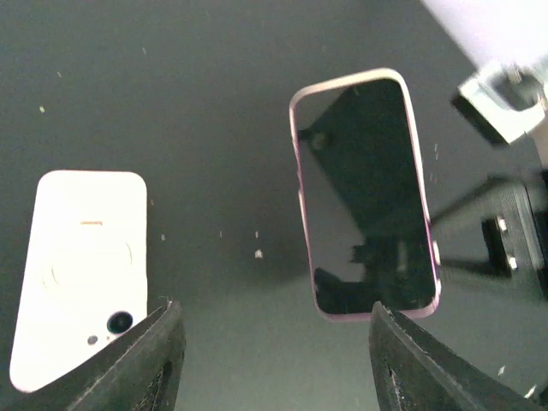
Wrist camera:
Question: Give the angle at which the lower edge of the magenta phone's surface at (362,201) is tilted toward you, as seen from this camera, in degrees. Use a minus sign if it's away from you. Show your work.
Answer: Normal (right, down, forward): [-0.28, -0.11, -0.95]
Result: 7

